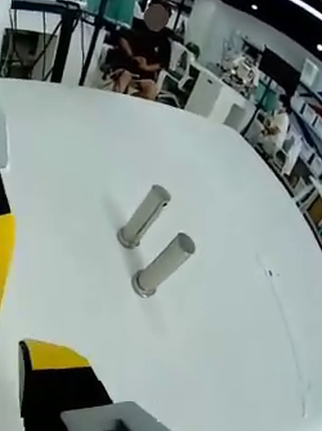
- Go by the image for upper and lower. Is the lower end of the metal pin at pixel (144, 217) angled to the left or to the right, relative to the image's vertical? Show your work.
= Ends: lower (122, 245); upper (165, 188)
Result: to the left
